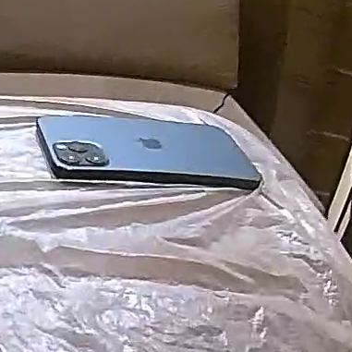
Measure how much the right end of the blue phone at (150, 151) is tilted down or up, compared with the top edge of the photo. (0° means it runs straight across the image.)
4 deg down
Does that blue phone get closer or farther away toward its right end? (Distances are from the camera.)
farther away
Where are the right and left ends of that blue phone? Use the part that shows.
(261, 162) and (38, 147)
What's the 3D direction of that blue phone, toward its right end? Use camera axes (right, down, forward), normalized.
[0.91, 0.02, 0.41]
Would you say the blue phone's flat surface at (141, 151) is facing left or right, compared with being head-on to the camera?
right
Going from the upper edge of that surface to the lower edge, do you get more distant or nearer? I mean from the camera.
nearer
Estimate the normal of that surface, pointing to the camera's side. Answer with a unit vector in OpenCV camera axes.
[0.23, -0.85, -0.48]
